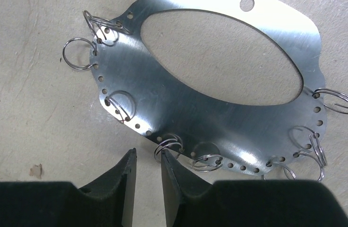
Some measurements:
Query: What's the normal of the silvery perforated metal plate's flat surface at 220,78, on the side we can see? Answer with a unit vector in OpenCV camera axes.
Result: [-0.06, 0.24, -0.97]
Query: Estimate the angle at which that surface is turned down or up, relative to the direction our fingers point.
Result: Up by 32 degrees
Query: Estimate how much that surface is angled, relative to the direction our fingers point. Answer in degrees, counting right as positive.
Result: -11
